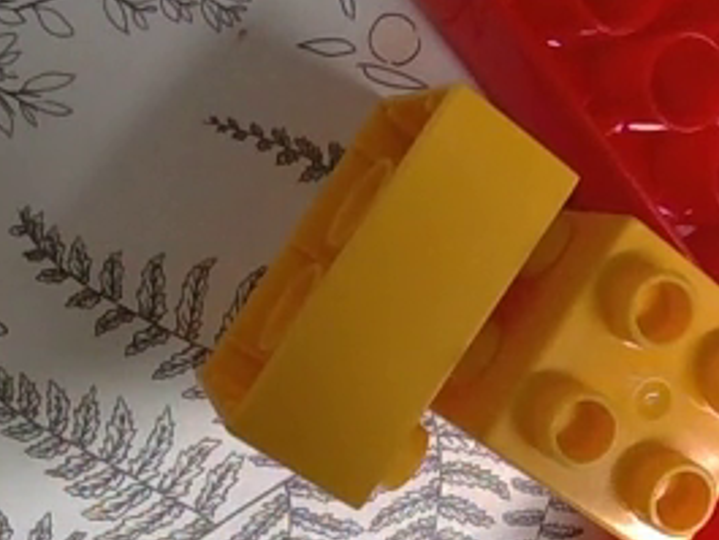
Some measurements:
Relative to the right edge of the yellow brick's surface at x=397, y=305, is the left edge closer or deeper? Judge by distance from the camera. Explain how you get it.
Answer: Normal (right, down, forward): [0.23, 0.07, -0.97]
Result: closer
